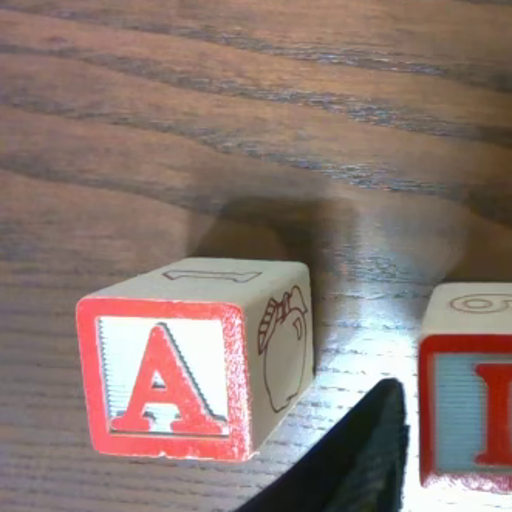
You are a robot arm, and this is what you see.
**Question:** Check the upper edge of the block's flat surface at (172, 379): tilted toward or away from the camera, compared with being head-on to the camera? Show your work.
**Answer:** Normal (right, down, forward): x=-0.43, y=0.20, z=-0.88
Result: toward the camera

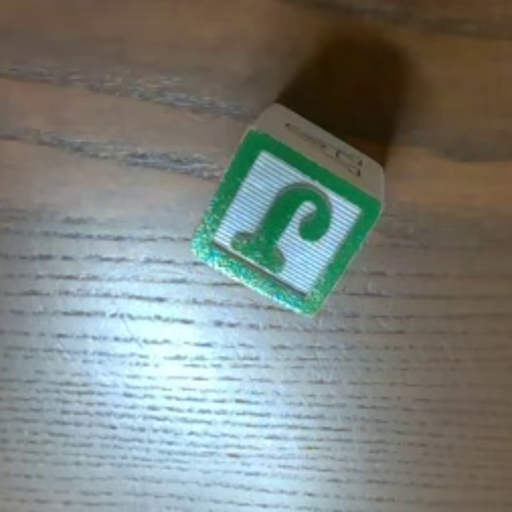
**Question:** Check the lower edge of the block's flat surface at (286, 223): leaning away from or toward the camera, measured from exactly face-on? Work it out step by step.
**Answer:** Normal (right, down, forward): x=-0.18, y=0.36, z=-0.92
Result: away from the camera

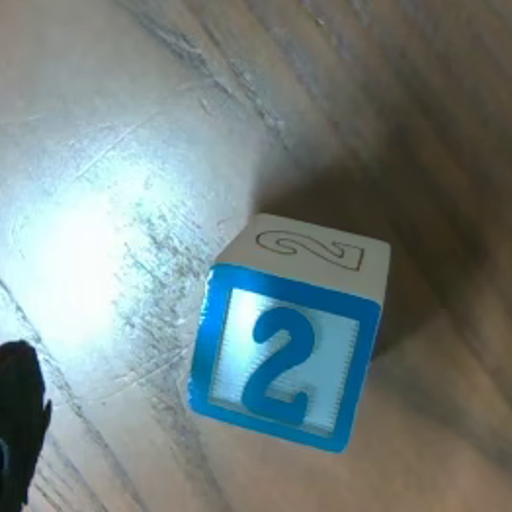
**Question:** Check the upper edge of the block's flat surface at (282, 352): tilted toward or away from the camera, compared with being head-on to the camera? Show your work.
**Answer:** Normal (right, down, forward): x=-0.27, y=0.32, z=-0.91
Result: toward the camera

